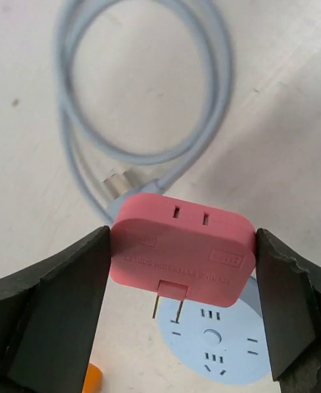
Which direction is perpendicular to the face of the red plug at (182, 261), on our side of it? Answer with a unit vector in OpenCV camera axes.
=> (-0.20, 0.61, -0.77)
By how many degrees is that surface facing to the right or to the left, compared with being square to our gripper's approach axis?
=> 6° to the left
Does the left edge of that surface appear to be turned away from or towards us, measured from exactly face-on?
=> away from us
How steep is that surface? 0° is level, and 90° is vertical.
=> 22°
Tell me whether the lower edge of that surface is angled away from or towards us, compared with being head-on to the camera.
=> away from us
